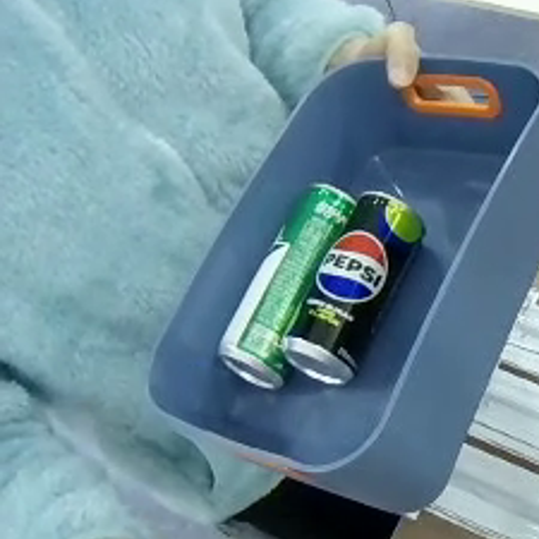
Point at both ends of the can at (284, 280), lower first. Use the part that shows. (237, 375) and (336, 188)
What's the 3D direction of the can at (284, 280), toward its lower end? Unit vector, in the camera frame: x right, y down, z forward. x=-0.48, y=0.85, z=-0.21
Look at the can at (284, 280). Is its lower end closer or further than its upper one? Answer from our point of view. Closer.
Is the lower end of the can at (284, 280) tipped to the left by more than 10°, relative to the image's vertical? Yes.
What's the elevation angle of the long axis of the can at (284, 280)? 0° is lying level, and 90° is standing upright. 5°.
